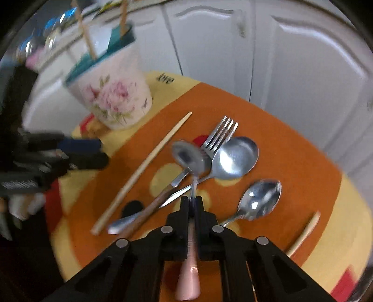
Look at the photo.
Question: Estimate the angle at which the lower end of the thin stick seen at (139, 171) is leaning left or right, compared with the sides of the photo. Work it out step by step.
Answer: Ends: lower (93, 235); upper (191, 111)
Result: Left by 38 degrees

